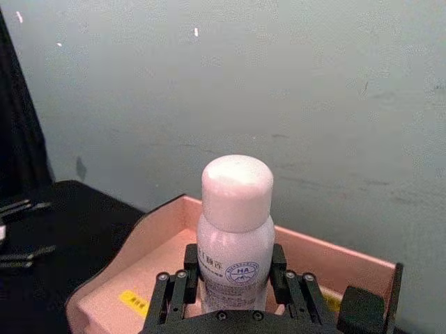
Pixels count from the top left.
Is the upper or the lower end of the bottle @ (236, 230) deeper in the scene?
the lower end
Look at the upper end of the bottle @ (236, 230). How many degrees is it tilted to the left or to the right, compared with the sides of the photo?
to the right by 1 degree
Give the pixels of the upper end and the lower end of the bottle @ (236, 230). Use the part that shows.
(237, 155) and (234, 314)
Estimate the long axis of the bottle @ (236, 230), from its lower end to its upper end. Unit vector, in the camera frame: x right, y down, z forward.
x=0.00, y=-0.93, z=-0.36
